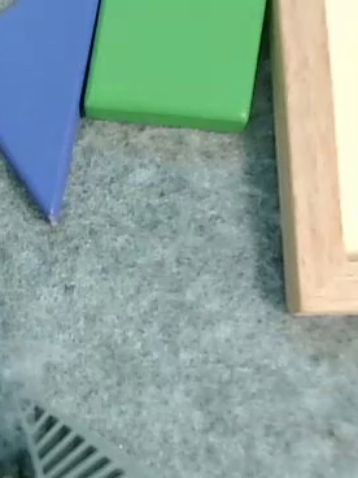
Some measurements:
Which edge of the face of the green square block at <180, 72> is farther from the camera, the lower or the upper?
The upper edge
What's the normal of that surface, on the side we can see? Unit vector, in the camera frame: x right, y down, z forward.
x=0.09, y=-0.18, z=-0.98
